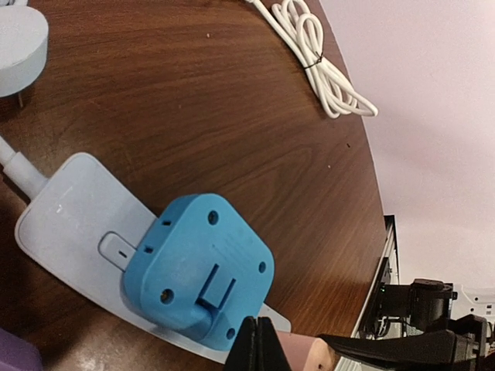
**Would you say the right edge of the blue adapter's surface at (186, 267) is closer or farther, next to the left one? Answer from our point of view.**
farther

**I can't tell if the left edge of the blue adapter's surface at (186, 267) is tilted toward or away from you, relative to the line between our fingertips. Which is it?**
toward

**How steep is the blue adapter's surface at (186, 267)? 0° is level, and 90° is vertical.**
1 degree

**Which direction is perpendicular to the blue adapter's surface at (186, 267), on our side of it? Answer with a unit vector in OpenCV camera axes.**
x=0.73, y=-0.10, z=-0.68

